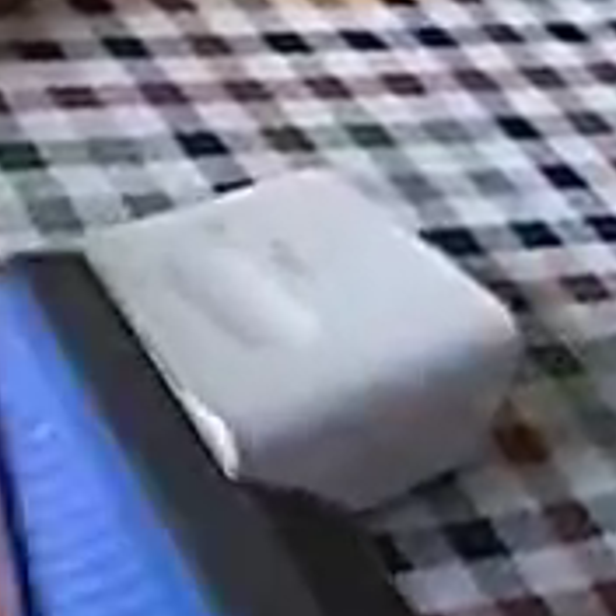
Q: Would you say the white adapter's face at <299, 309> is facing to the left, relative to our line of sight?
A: No.
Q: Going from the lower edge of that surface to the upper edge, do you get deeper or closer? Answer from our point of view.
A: Deeper.
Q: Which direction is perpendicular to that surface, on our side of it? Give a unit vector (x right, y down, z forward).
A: [0.33, -0.77, -0.55]
